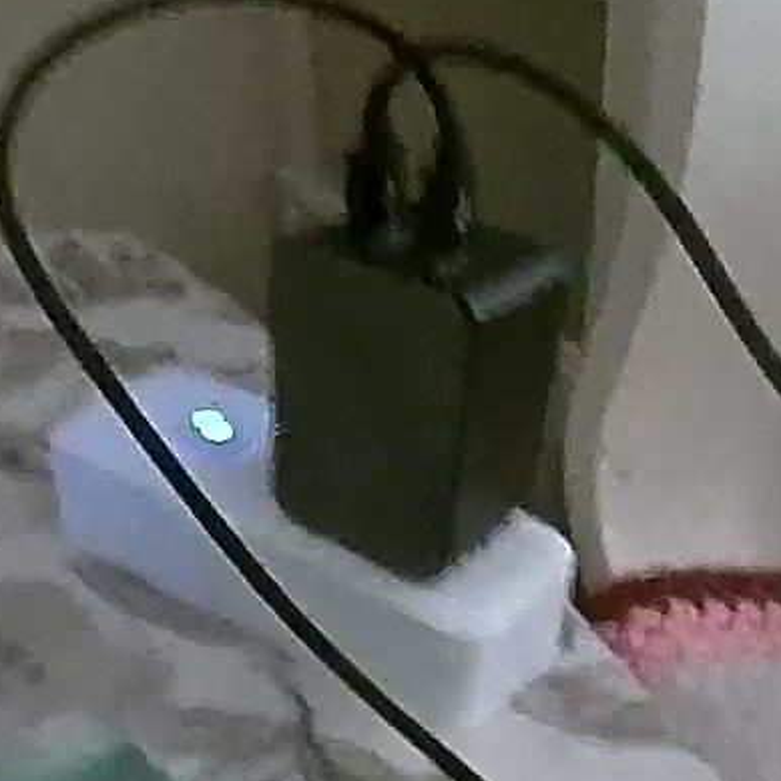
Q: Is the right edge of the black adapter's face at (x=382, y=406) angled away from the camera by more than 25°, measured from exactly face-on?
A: No
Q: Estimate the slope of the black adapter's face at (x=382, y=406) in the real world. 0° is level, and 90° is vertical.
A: 88°
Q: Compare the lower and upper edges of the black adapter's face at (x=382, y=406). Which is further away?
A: The lower edge
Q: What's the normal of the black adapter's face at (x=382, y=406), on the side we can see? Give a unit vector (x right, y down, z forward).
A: [-0.53, 0.37, -0.76]
